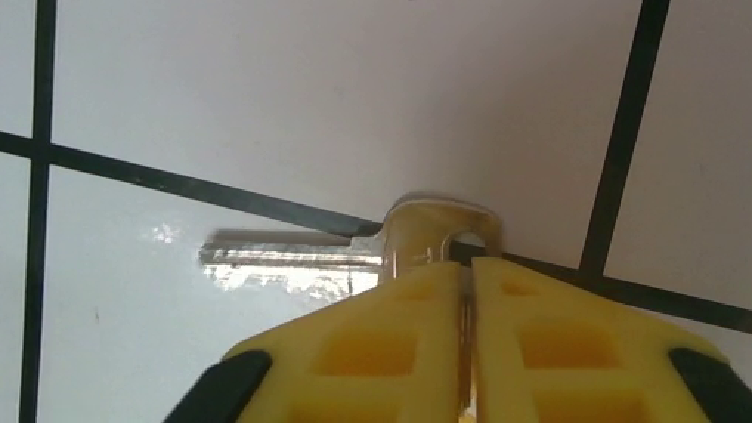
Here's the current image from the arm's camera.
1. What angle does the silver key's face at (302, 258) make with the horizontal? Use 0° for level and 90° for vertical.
1 degree
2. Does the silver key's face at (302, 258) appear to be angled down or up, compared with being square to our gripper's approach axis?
up
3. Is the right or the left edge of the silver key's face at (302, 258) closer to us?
right
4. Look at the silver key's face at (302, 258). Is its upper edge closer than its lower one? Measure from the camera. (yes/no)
yes
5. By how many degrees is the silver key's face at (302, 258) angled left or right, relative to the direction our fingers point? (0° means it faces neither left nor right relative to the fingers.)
9 degrees left
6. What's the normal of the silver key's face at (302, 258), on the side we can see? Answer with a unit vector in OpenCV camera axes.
[-0.28, 0.40, -0.88]
